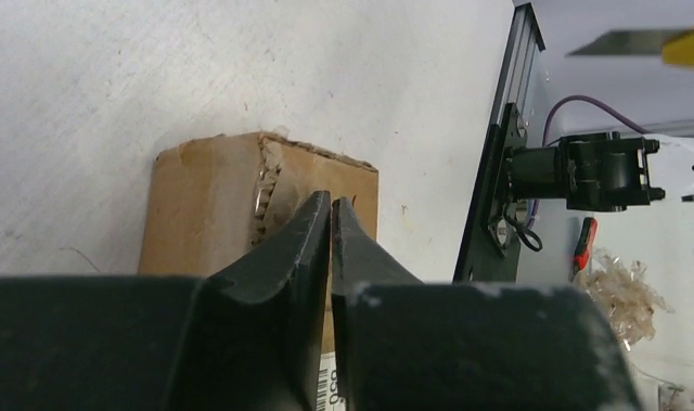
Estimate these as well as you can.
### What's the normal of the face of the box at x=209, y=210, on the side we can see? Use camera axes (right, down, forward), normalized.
(-0.58, -0.15, -0.80)

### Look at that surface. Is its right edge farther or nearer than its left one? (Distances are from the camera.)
nearer

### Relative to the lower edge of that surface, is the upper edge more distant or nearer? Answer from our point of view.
more distant

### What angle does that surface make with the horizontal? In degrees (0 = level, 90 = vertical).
86°

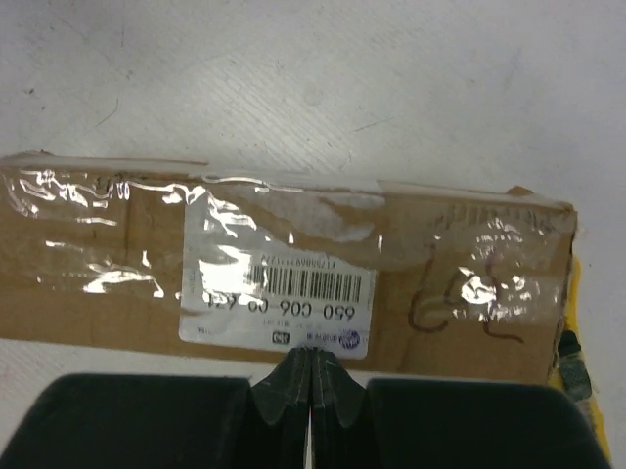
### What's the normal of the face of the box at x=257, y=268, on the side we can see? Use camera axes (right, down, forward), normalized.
(-0.02, 0.11, -0.99)

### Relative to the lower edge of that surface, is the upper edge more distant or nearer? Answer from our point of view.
nearer

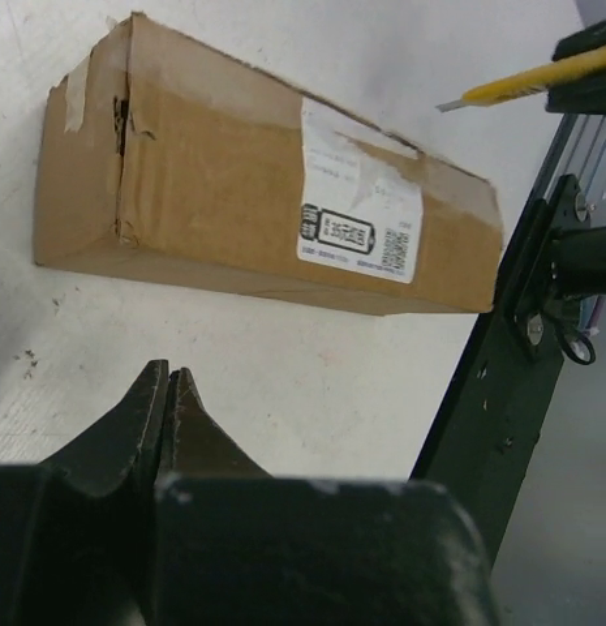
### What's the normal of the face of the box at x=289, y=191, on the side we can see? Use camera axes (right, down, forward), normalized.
(0.72, -0.02, -0.69)

